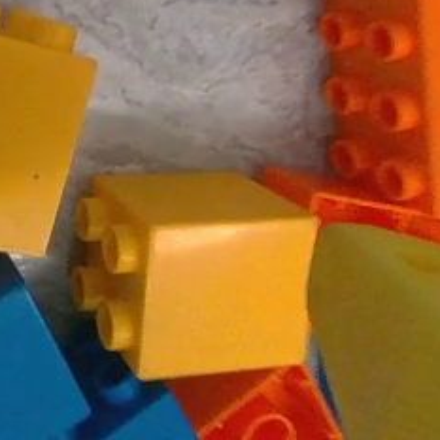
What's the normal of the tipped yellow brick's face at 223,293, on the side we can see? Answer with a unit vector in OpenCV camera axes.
(0.47, 0.35, -0.81)

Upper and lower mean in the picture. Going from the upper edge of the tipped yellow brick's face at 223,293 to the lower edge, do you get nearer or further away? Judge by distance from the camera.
further away

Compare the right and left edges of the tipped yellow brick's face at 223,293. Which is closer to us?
left

